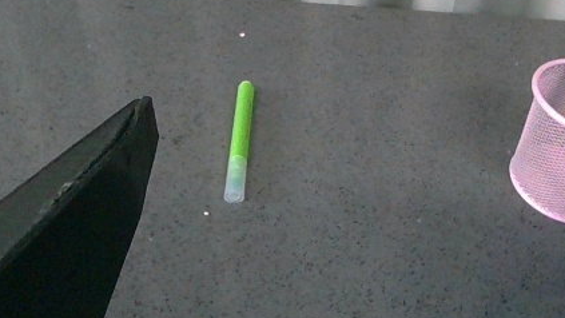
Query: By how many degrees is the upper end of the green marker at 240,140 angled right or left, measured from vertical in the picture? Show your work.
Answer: Ends: upper 246,80; lower 233,202
Result: 6° right
